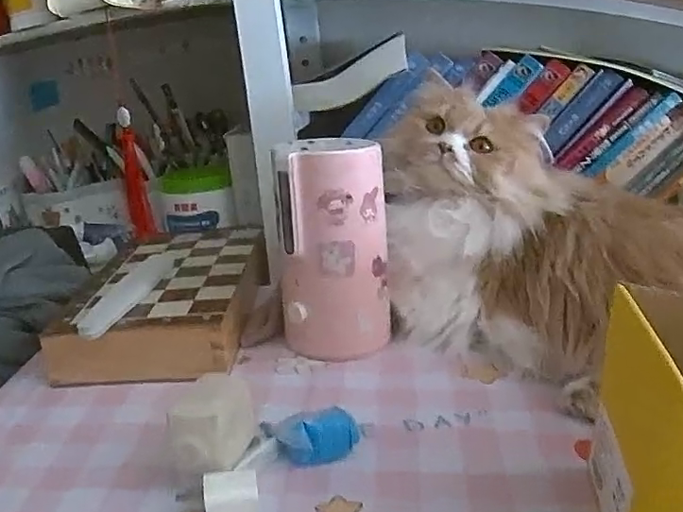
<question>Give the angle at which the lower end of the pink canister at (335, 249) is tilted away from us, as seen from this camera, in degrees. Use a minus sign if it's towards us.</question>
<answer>16</answer>
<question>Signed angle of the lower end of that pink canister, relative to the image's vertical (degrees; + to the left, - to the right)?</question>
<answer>-4</answer>
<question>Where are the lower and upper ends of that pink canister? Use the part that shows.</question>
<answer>(341, 361) and (325, 139)</answer>
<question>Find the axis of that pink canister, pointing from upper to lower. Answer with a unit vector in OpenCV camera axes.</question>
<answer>(0.05, 0.96, 0.28)</answer>
